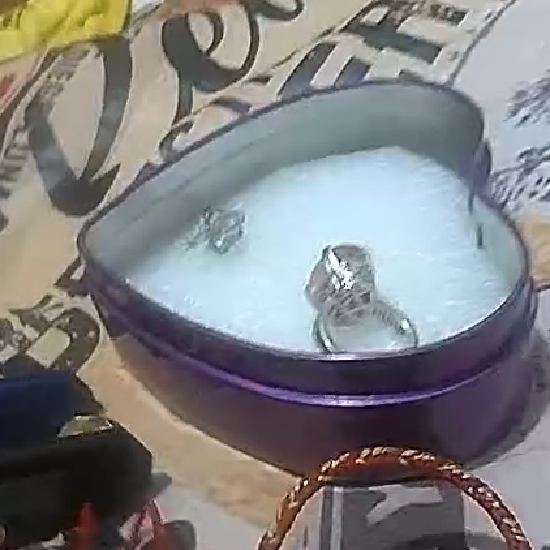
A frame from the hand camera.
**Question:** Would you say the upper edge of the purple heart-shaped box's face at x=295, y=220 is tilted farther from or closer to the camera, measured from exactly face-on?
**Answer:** farther from the camera

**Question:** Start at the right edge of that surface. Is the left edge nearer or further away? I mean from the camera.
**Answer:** further away

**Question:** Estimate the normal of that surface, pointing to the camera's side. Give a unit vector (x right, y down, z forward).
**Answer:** [-0.16, -0.78, -0.60]

